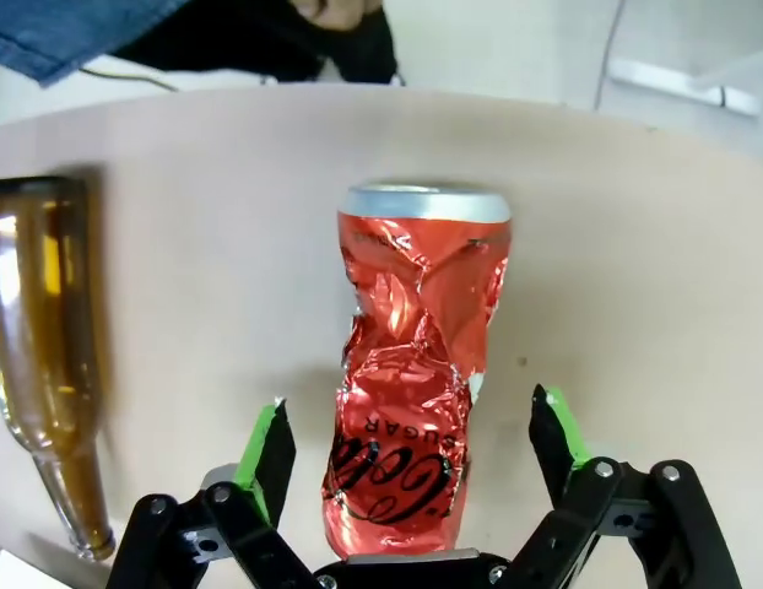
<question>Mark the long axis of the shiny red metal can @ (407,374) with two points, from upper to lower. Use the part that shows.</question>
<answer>(432,185) and (379,562)</answer>
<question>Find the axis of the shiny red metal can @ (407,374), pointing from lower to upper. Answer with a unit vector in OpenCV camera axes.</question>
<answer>x=0.11, y=-0.97, z=-0.21</answer>
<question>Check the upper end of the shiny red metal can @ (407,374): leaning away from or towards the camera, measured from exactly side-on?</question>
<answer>towards the camera</answer>
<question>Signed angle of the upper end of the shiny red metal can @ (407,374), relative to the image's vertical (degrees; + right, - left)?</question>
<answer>8</answer>
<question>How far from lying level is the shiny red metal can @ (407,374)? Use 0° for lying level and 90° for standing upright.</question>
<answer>0 degrees</answer>
